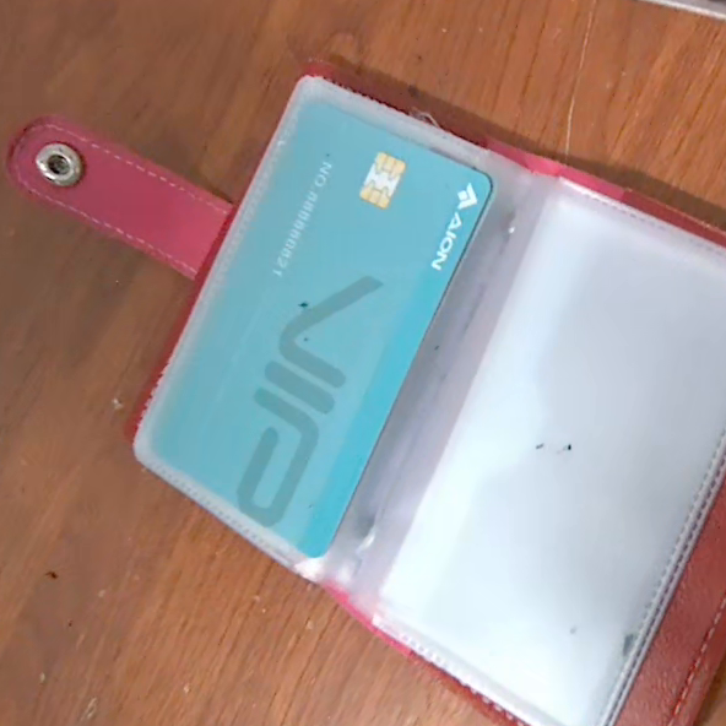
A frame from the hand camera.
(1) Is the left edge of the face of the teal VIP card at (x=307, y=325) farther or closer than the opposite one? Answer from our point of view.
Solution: Farther
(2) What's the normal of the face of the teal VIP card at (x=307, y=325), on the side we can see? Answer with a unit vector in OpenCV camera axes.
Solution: x=-0.55, y=-0.19, z=-0.81
